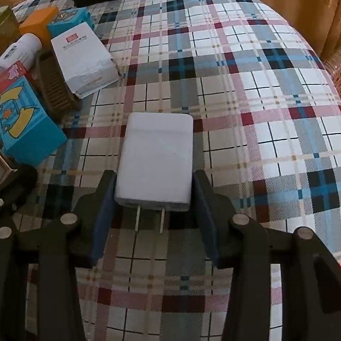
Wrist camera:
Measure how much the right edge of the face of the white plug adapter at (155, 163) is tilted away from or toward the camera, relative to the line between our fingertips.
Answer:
Toward by 5 degrees.
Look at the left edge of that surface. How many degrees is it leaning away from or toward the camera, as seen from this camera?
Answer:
Away by 4 degrees.
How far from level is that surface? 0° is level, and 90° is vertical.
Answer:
6 degrees.
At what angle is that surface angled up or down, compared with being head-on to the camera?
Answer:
Up by 22 degrees.
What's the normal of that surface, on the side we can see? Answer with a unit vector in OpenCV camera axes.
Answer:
x=-0.01, y=-0.34, z=-0.94
